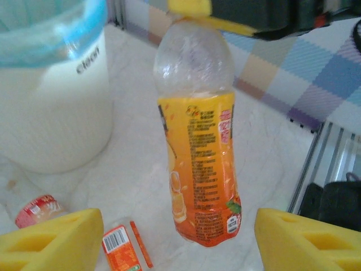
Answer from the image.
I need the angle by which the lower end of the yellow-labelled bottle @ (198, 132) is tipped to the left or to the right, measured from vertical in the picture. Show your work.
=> Ends: lower (207, 246); upper (188, 18)
Result: To the right by 5°.
